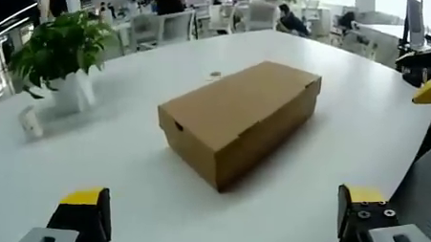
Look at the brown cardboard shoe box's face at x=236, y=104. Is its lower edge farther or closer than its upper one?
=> closer
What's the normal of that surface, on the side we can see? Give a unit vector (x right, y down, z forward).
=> [-0.09, -0.81, -0.58]
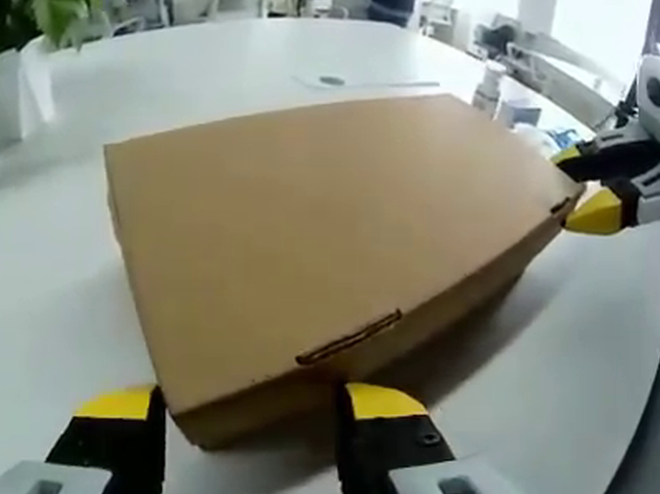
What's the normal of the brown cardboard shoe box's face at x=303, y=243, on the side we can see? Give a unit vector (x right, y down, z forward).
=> [0.17, -0.67, -0.72]
